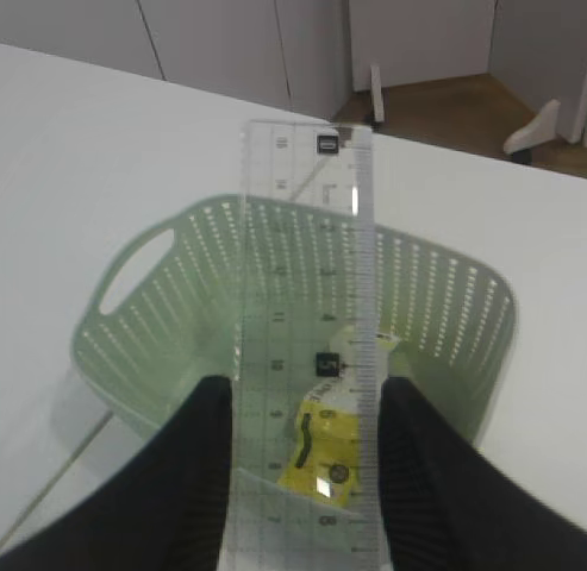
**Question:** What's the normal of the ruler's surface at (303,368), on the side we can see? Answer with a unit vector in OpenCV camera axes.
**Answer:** x=0.06, y=-0.18, z=-0.98

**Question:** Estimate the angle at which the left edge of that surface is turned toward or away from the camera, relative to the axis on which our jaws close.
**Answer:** 3° toward the camera

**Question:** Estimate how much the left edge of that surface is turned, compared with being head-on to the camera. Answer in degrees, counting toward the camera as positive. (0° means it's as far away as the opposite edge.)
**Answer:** 4

